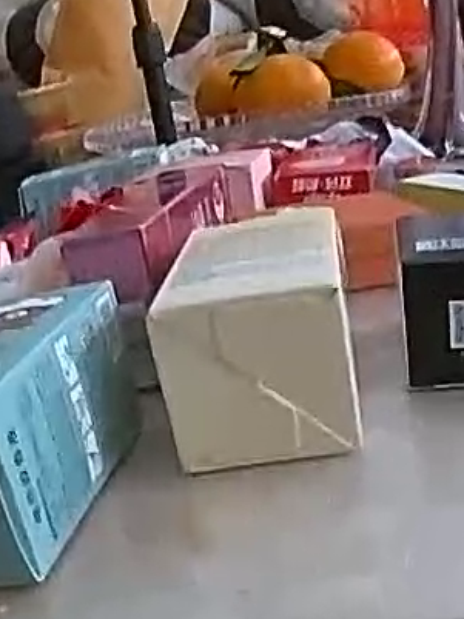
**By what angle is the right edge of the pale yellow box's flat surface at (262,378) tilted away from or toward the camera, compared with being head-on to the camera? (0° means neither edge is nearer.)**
2° toward.

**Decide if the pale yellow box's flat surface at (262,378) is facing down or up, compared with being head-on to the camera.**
Down.

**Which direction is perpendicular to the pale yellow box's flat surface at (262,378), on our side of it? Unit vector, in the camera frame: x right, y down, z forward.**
x=-0.06, y=0.27, z=-0.96

